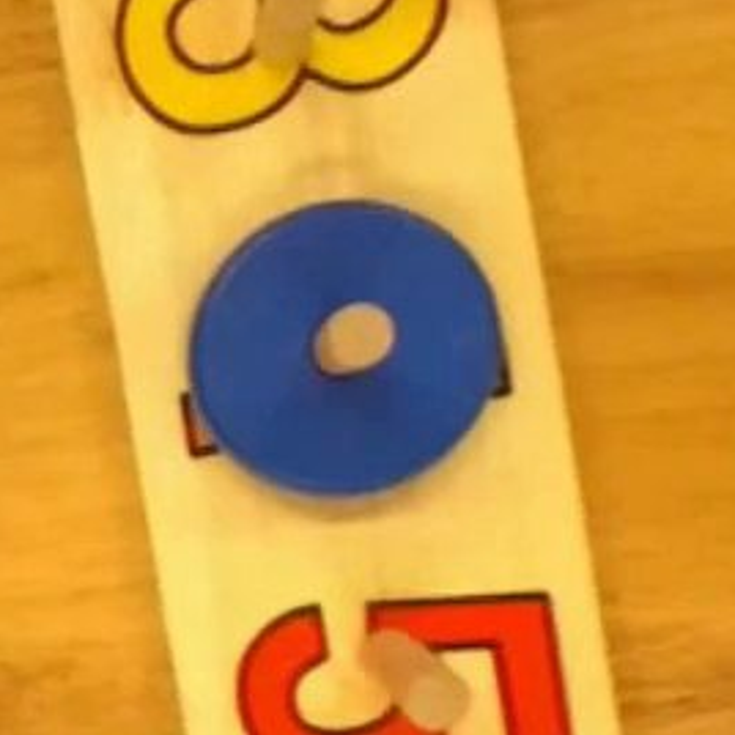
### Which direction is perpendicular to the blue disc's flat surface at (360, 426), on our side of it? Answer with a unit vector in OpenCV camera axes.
x=0.09, y=-0.03, z=-1.00

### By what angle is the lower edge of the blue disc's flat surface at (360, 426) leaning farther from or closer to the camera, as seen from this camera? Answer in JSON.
{"direction": "none", "degrees": 0}

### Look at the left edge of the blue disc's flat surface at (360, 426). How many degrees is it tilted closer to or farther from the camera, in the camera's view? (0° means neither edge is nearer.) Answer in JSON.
{"direction": "closer", "degrees": 5}

